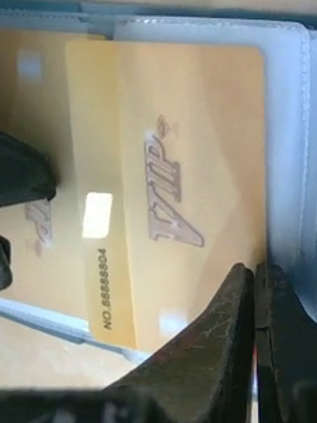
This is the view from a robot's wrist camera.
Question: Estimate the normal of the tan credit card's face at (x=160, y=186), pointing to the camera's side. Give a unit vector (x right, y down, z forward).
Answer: x=-0.62, y=0.23, z=-0.75

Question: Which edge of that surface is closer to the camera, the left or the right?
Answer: the right edge

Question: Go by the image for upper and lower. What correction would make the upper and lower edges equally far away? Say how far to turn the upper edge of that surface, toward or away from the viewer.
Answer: turn it 14° away from the viewer

